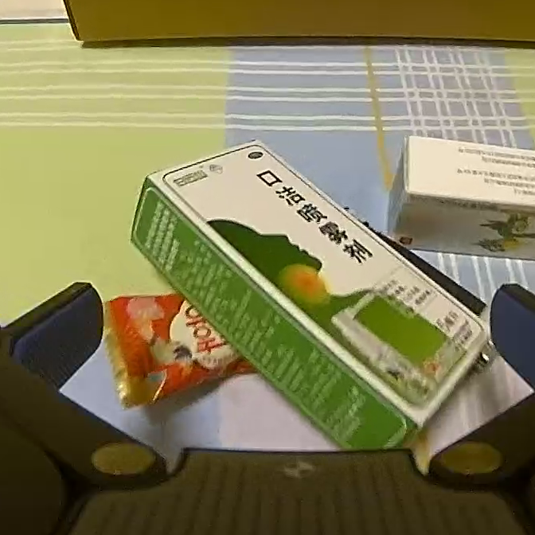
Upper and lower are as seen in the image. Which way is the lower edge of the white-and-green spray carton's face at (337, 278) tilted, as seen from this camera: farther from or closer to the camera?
Closer.
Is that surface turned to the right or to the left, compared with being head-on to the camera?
Right.
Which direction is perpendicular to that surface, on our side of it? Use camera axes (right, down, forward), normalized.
x=0.32, y=-0.67, z=-0.67
